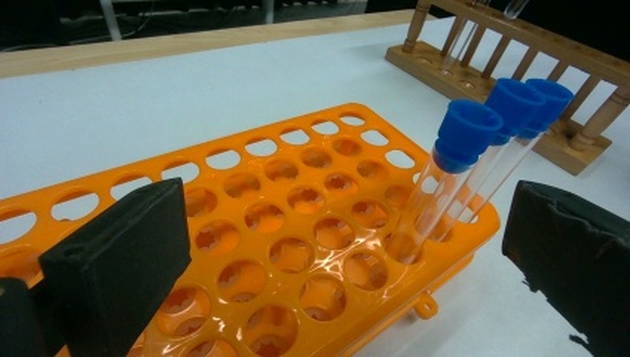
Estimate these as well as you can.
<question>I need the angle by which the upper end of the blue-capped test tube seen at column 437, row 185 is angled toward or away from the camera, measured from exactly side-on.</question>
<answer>45 degrees toward</answer>
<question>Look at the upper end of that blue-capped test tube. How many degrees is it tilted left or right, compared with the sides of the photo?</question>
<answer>28 degrees right</answer>
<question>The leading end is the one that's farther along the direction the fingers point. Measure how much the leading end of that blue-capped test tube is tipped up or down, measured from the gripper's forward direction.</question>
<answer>60 degrees down</answer>
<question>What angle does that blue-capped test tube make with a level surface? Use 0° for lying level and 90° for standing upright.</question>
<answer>86 degrees</answer>
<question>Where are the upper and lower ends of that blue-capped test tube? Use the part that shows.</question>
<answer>column 480, row 105 and column 397, row 259</answer>
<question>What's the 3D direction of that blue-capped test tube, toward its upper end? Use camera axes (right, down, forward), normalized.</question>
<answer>x=0.08, y=-0.67, z=-0.73</answer>
